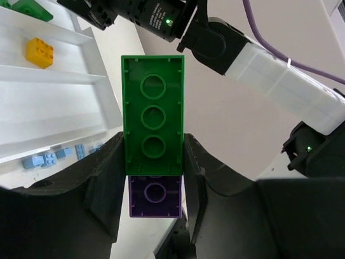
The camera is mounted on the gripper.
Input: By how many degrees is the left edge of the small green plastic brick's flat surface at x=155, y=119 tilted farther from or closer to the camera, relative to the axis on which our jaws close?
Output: 2° farther from the camera
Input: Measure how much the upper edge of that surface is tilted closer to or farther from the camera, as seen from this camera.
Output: 7° closer to the camera
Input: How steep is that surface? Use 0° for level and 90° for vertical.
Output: 75°
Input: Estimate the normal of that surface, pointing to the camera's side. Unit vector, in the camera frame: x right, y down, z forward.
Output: x=-0.02, y=0.16, z=-0.99
